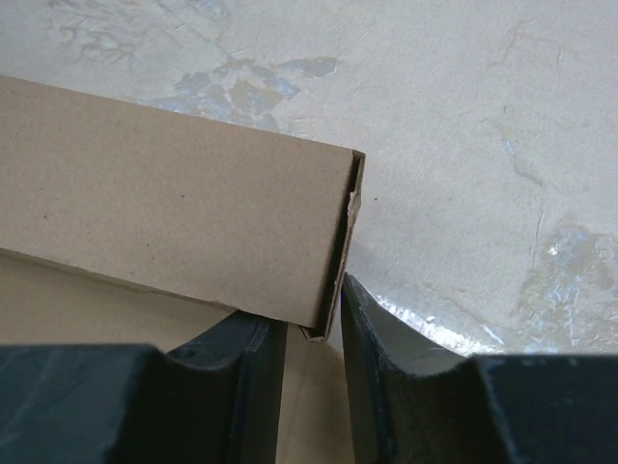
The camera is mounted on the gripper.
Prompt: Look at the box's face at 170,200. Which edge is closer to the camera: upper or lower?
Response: Lower.

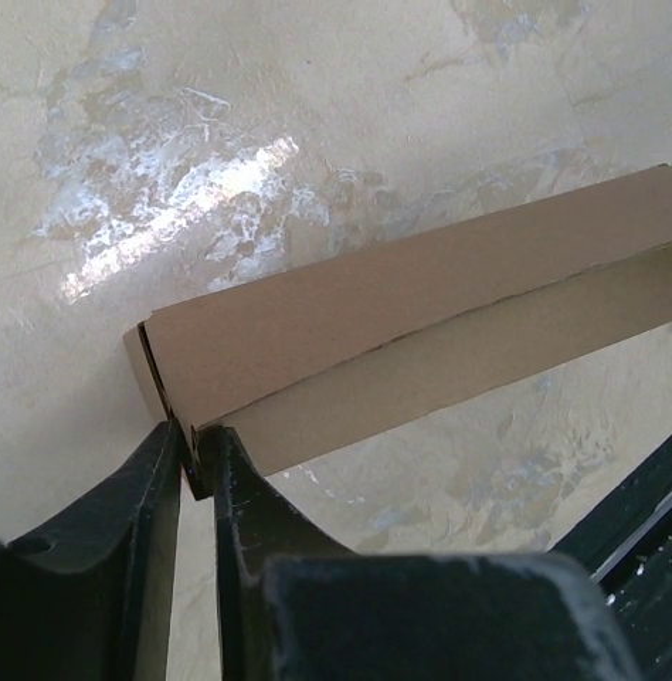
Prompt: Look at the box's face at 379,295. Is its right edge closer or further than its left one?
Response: Further.

